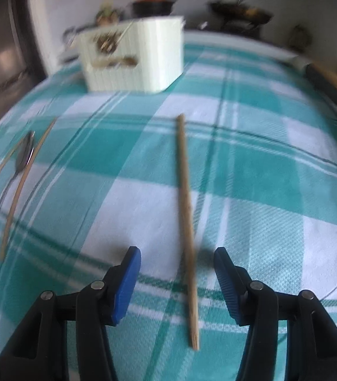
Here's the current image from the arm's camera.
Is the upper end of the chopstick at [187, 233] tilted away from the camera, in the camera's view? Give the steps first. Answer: Ends: upper [177, 114]; lower [194, 350]
Axis, lower to upper (right, down, forward): x=-0.02, y=-0.83, z=0.55
Result: yes
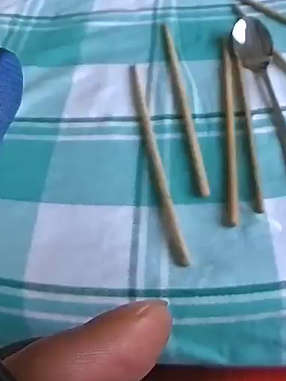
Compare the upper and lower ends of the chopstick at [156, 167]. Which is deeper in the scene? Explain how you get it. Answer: Ends: lower [184, 266]; upper [132, 64]
Axis, upper to lower (right, down, forward): x=0.16, y=0.81, z=-0.56
Result: upper
